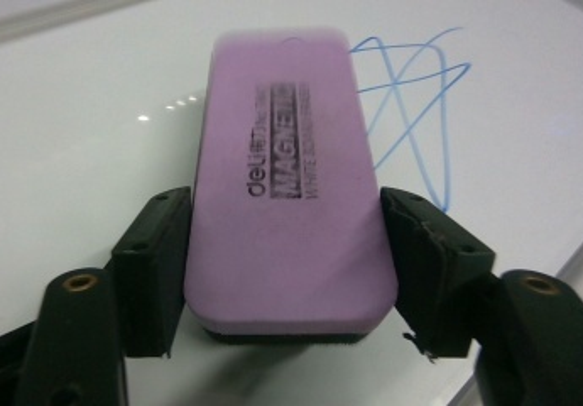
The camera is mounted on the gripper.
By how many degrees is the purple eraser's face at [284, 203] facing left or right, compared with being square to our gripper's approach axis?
1° left

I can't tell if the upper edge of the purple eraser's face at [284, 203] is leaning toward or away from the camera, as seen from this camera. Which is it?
away from the camera

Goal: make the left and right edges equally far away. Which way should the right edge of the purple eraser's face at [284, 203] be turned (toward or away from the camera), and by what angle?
turn it 5° toward the camera

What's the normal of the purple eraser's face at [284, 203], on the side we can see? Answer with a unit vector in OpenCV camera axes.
(0.09, -0.47, -0.88)

